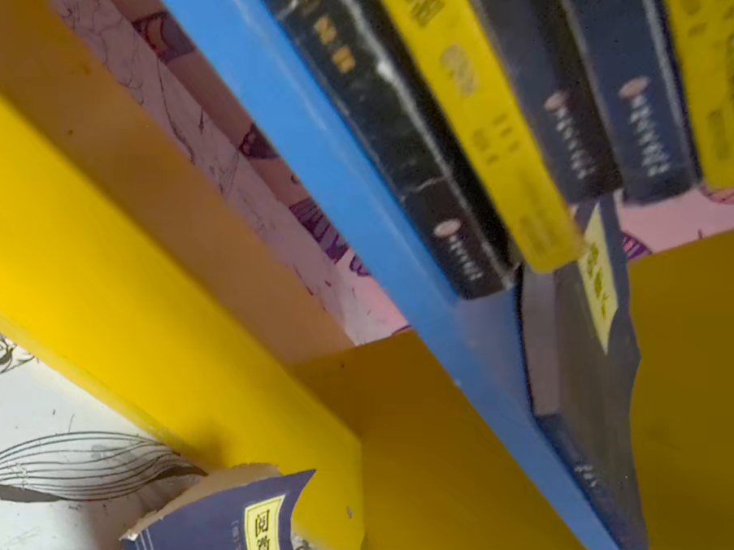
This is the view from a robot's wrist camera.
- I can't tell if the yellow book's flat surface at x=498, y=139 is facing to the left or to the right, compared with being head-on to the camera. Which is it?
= right
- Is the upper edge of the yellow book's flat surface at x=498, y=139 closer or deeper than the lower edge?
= closer
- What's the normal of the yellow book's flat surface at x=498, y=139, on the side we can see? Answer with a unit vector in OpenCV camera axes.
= x=0.26, y=0.70, z=-0.66
